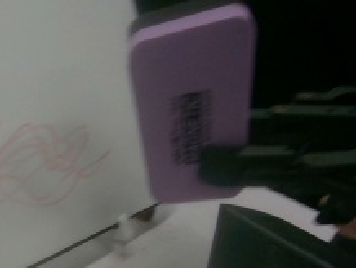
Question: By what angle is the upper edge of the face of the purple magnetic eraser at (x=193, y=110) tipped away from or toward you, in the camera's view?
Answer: 29° toward.

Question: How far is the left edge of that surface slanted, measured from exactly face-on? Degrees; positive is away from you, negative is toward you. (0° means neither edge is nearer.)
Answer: -12

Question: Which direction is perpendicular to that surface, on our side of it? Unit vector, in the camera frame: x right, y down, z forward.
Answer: x=0.15, y=0.53, z=-0.83

